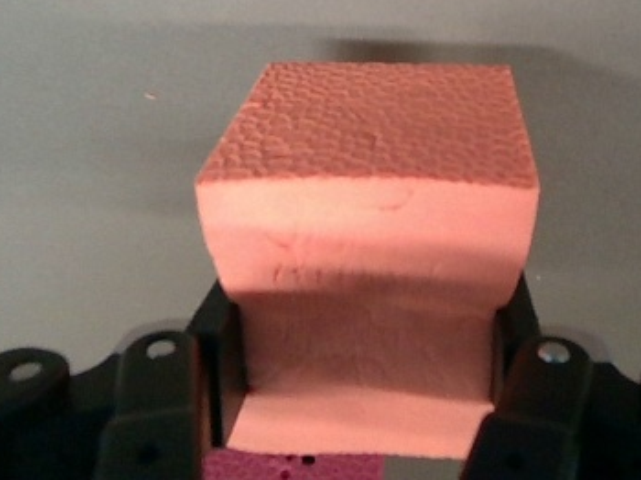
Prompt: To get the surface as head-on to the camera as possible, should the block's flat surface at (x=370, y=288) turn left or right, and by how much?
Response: turn it right by 5 degrees

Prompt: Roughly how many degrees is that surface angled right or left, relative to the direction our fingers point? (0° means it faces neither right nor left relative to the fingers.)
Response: left by 1 degree

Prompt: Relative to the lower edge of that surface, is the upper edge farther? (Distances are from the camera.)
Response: no

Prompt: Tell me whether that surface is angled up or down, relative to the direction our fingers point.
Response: down

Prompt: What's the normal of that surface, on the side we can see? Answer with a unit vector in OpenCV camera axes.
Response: [-0.13, 0.59, -0.80]

